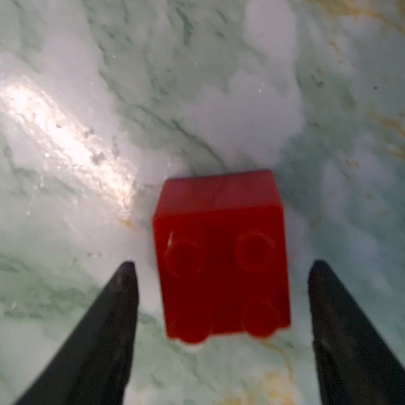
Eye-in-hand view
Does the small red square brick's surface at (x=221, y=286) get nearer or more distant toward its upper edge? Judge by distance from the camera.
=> Nearer
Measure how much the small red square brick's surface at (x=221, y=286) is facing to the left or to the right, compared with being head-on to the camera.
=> To the right by 3°
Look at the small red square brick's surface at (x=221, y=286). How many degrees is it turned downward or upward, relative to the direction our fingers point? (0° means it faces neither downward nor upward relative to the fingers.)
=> Upward by 21°
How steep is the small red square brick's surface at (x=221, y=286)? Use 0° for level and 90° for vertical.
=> 3°
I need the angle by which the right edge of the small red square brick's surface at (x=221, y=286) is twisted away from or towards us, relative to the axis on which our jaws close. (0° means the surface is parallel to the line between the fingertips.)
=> Away from us by 2°
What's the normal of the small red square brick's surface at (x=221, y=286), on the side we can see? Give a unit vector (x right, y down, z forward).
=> [0.00, 0.40, -0.92]
